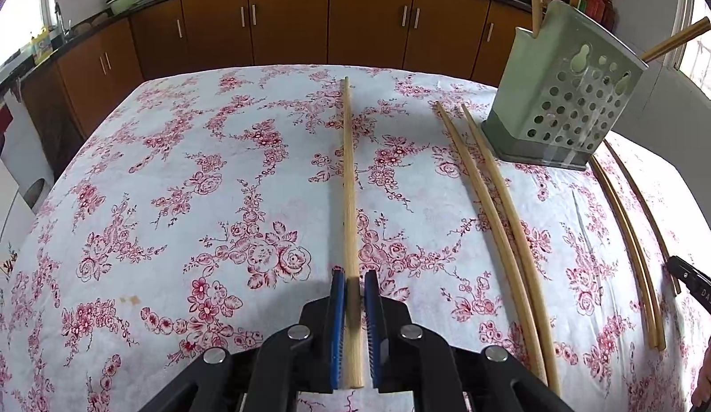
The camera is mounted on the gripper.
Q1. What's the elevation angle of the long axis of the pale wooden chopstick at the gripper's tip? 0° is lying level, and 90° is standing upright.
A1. 0 degrees

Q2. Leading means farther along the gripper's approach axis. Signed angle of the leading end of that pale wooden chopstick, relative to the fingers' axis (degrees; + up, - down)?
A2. 36

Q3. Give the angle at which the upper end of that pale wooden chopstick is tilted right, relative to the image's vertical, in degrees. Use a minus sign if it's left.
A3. -2

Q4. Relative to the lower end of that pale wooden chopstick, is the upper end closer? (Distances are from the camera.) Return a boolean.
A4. false

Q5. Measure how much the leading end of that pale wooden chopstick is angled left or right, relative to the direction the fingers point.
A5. left by 2 degrees

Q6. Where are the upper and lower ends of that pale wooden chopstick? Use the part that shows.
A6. (346,77) and (355,387)

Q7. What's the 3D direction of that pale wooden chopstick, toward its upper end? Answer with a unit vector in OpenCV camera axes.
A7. [-0.03, -0.77, 0.63]

